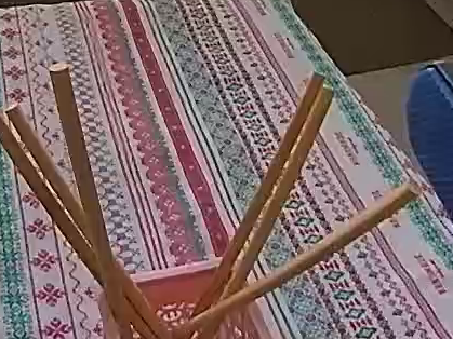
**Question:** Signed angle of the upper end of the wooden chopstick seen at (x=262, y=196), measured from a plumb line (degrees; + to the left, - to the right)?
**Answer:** -9

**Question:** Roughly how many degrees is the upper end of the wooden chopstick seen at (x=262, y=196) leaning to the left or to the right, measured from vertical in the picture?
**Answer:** to the right by 26°

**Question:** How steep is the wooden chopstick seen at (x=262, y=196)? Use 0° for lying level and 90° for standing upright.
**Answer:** 53°

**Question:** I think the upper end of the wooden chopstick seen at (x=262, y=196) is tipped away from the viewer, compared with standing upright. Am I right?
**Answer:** yes

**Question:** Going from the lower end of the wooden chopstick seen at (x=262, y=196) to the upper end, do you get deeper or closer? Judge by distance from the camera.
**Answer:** closer

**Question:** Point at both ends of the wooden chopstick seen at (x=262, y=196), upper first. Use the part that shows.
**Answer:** (x=318, y=74) and (x=200, y=314)

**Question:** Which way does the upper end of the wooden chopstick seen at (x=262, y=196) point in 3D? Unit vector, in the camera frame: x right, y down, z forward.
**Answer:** (0.40, -0.89, -0.22)

